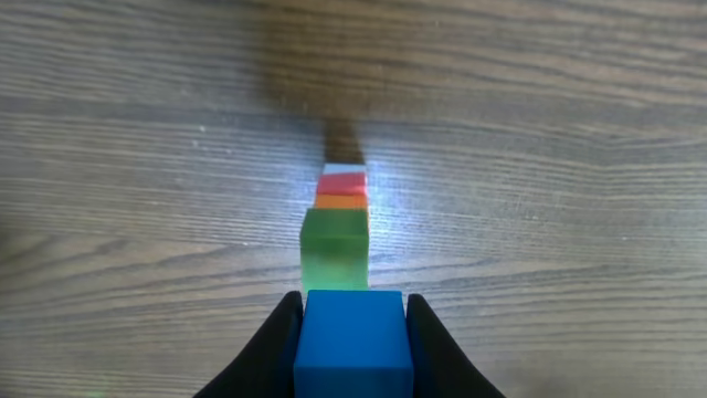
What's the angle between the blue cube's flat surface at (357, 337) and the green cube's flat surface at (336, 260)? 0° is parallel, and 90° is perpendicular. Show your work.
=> Normal (right, down, forward): (0.01, -0.88, -0.47)
Other normal: (-0.01, 0.27, -0.96)
Result: 78 deg
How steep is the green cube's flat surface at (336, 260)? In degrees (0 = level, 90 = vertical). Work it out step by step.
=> Normal (right, down, forward): (-0.01, 0.27, -0.96)
Up: (0.01, 0.33, -0.95)
Result: 4 deg
